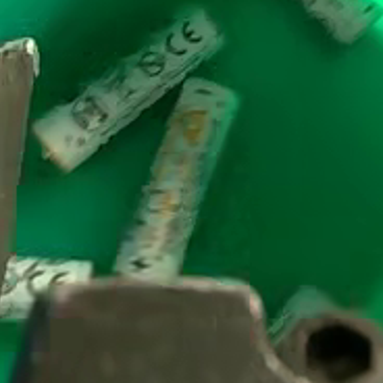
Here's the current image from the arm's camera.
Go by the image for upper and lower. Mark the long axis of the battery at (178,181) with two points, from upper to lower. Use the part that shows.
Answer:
(213,83) and (142,283)
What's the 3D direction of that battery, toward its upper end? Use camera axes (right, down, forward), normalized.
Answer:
x=0.33, y=-0.94, z=0.11
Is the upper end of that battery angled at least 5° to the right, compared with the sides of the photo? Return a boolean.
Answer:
true
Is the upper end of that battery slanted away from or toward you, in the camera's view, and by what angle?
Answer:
7° away from me
